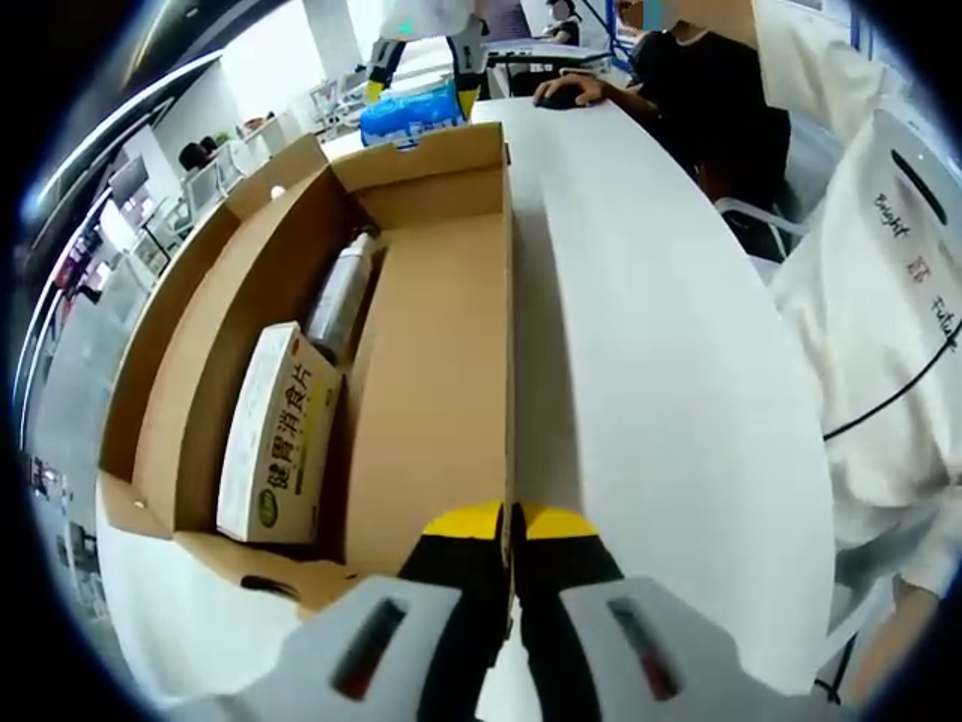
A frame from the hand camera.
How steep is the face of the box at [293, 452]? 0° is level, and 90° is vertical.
87 degrees
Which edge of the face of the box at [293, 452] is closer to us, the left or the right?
left
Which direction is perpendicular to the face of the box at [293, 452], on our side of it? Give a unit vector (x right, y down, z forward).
[0.99, 0.00, -0.14]
